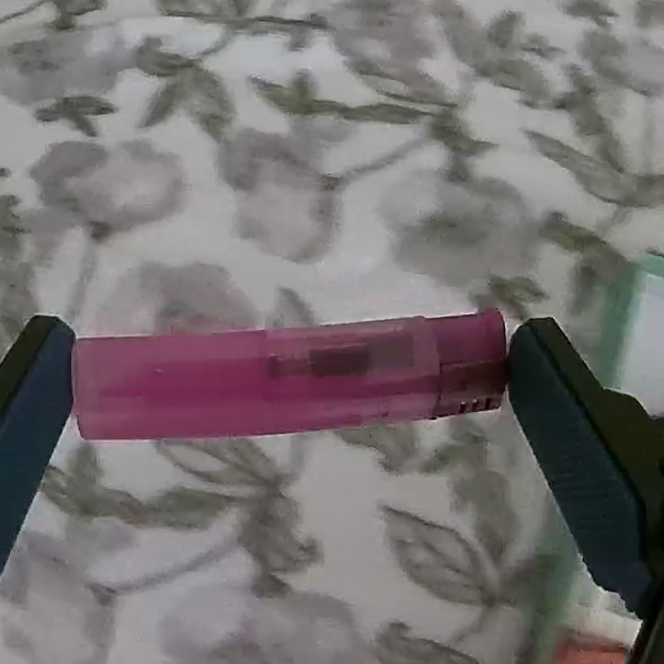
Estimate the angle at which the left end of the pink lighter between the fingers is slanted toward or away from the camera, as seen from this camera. 0 degrees
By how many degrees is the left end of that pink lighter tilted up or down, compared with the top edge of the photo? down by 5 degrees
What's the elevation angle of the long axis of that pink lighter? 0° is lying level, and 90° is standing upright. 7 degrees
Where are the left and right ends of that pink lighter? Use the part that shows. (72,393) and (509,355)
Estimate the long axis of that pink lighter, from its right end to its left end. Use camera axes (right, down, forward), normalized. [-0.99, 0.10, -0.06]
